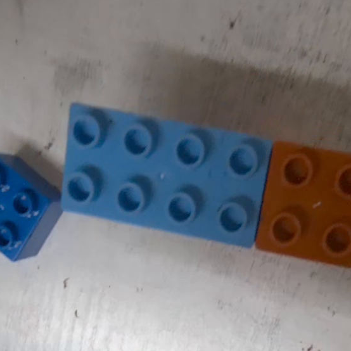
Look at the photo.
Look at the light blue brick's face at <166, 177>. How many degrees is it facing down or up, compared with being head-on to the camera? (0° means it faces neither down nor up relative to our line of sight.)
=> 1° up
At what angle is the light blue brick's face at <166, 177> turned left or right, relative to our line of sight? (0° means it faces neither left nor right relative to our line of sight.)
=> 10° left
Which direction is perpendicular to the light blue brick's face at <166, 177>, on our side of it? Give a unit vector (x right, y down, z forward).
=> [-0.16, -0.01, -0.99]
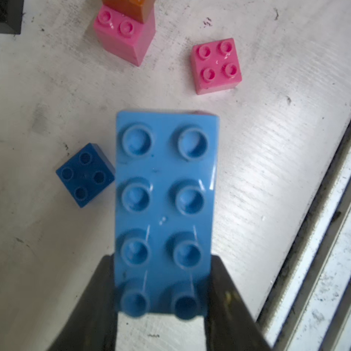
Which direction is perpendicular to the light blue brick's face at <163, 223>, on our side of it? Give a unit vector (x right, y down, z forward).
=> [0.08, 0.26, -0.96]
